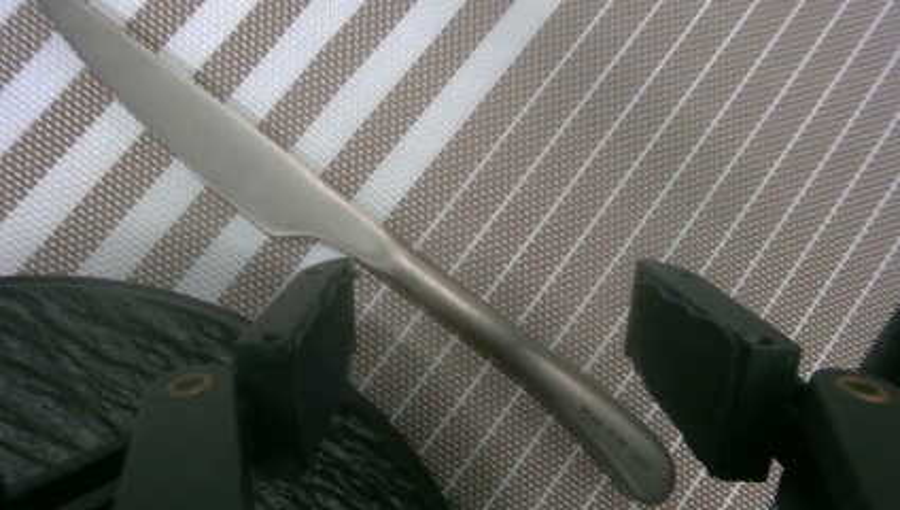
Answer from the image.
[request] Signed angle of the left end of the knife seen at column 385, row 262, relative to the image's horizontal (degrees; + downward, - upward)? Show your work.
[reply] Ends: left column 32, row 8; right column 681, row 474
Result: -36
